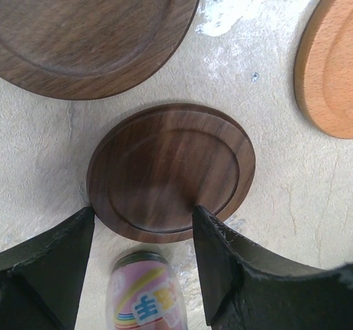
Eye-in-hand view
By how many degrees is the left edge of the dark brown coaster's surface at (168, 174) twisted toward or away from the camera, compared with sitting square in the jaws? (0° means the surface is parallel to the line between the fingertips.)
Toward by 8°.
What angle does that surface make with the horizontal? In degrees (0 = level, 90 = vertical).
2°.
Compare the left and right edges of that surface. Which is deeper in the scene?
Right.
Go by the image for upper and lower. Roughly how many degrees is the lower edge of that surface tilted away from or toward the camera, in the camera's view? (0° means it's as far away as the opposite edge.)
Away by 36°.
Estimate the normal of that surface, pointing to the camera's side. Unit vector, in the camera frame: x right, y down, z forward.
[0.21, 0.55, -0.81]
